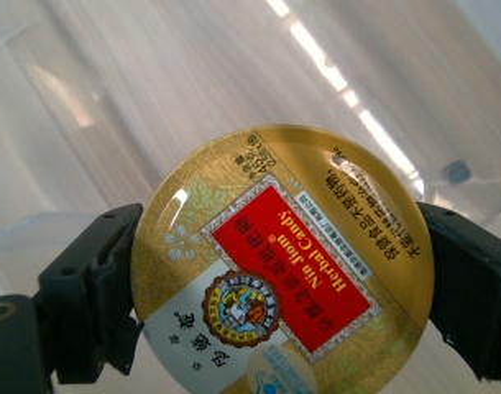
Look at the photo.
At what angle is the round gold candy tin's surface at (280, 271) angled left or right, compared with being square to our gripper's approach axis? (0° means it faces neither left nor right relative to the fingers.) left by 1 degree
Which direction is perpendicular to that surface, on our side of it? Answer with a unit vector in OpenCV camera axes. [0.01, -0.03, -1.00]
